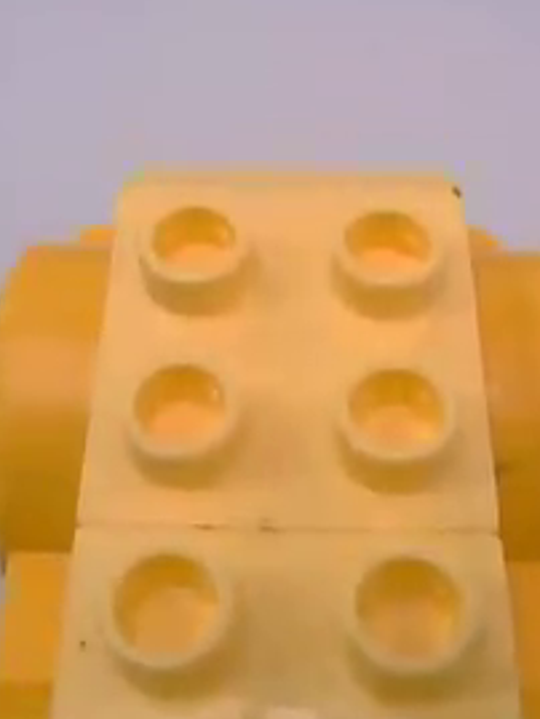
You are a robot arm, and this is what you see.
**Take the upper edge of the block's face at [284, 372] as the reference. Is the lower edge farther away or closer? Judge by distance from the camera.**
Closer

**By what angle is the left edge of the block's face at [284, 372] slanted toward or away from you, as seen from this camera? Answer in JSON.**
{"direction": "none", "degrees": 0}

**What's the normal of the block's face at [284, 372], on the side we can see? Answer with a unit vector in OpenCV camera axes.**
[-0.02, -0.53, -0.85]

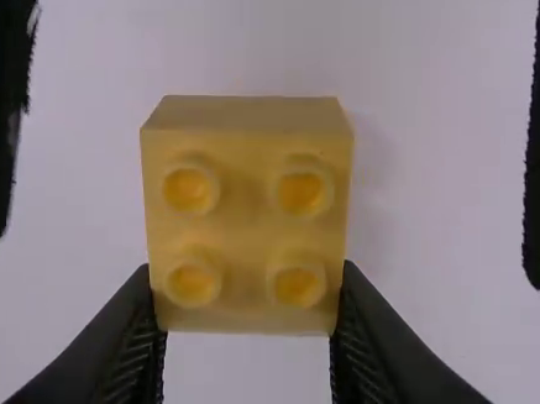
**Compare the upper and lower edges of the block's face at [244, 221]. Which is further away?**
Lower

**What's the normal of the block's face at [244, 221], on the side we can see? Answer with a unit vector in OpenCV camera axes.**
[0.01, 0.41, -0.91]

